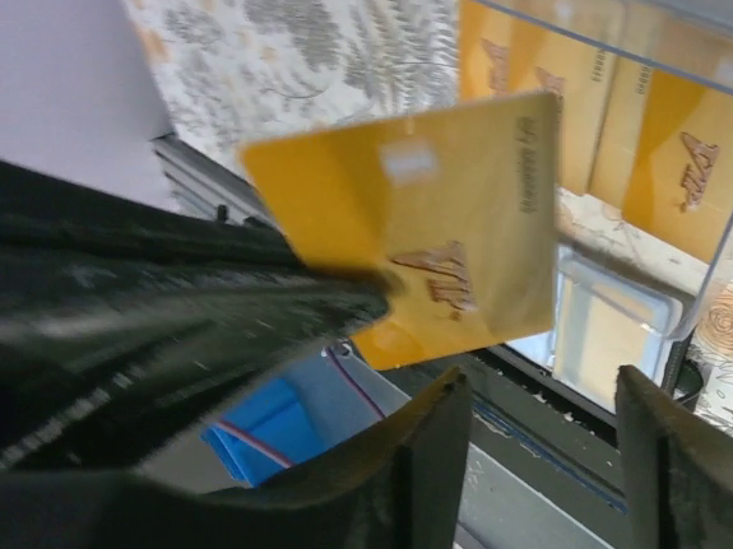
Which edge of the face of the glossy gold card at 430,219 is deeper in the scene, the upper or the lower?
the lower edge
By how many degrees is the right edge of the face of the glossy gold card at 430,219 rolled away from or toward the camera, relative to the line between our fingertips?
away from the camera by 16°
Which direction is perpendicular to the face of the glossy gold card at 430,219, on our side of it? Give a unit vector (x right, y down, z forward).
(0.05, 0.66, -0.75)
